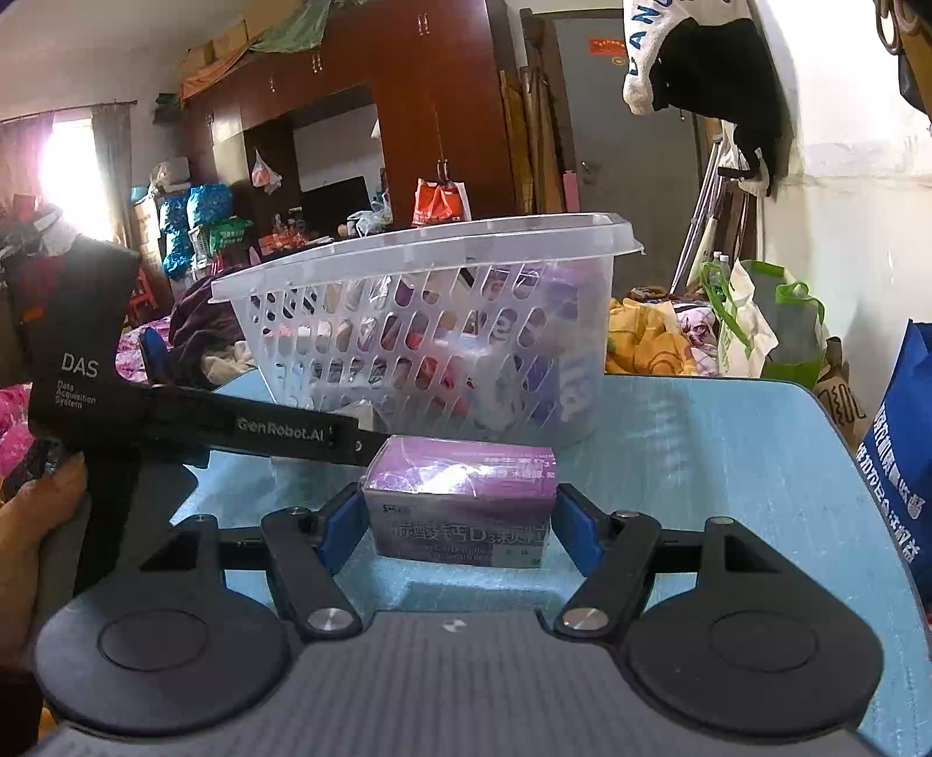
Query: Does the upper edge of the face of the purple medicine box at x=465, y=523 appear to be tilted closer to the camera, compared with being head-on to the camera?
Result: Yes.
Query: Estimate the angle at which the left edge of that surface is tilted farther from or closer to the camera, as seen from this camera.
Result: Farther by 6 degrees.
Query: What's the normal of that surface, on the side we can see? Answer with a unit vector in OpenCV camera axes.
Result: (-0.08, 0.31, -0.95)
